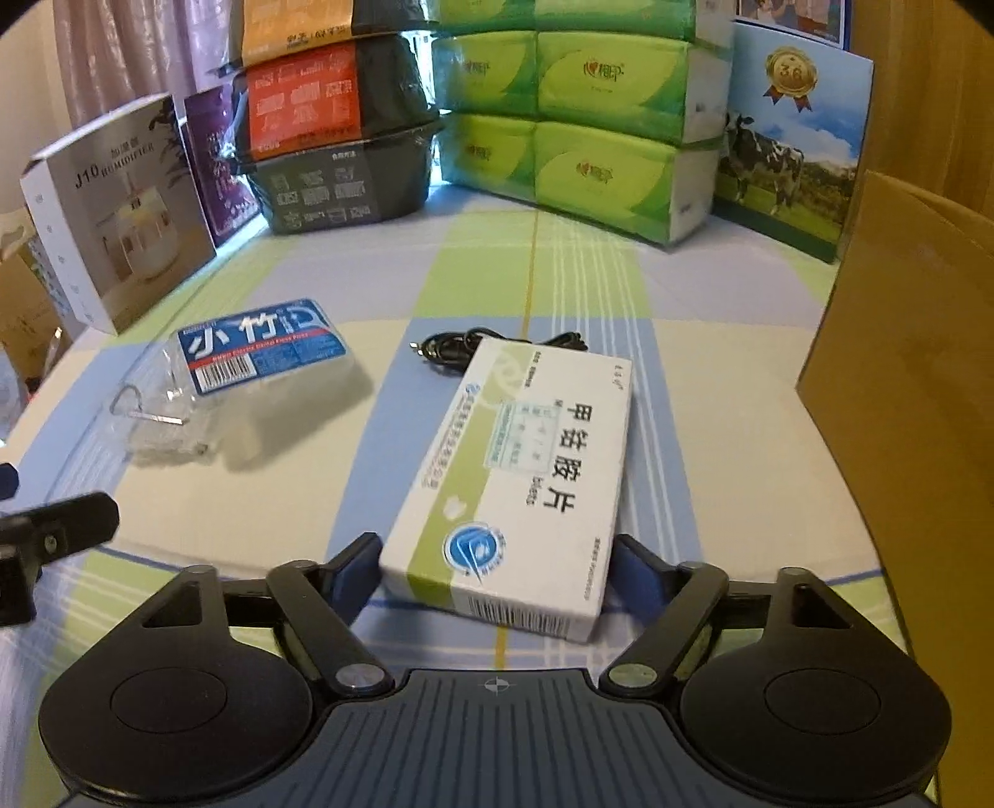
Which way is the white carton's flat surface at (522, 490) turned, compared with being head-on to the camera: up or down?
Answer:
up
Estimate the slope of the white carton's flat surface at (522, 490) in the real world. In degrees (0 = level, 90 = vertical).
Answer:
3 degrees
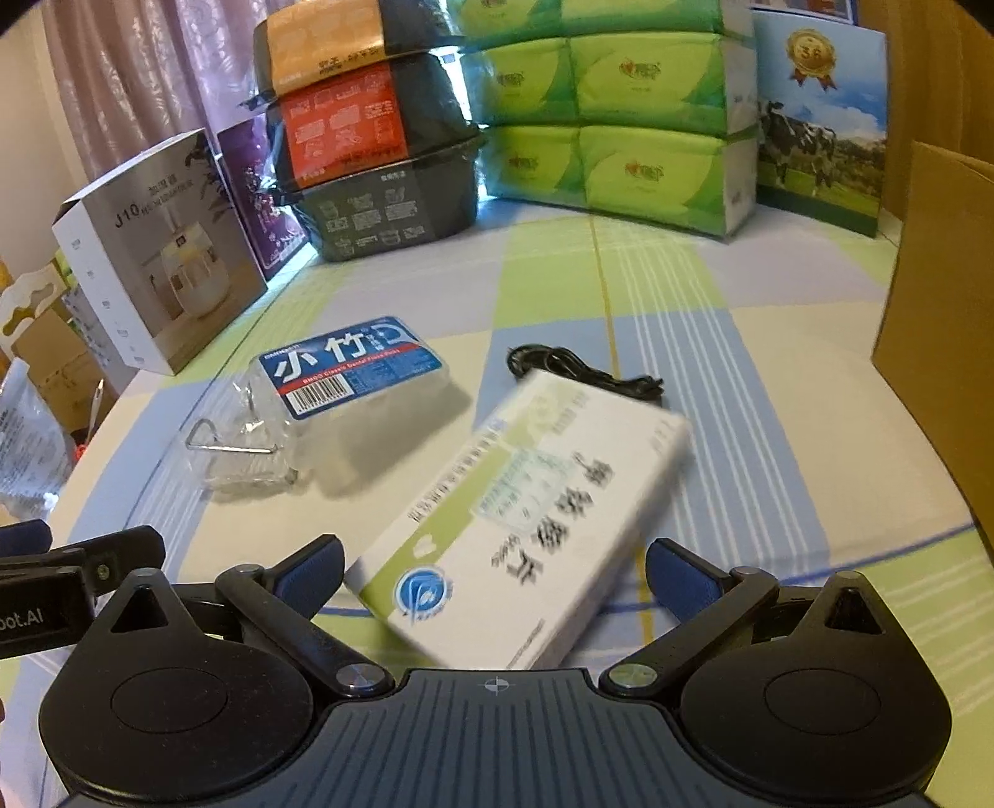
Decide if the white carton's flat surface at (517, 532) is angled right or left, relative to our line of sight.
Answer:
left
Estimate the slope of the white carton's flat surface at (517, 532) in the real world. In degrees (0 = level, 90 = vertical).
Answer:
1 degree
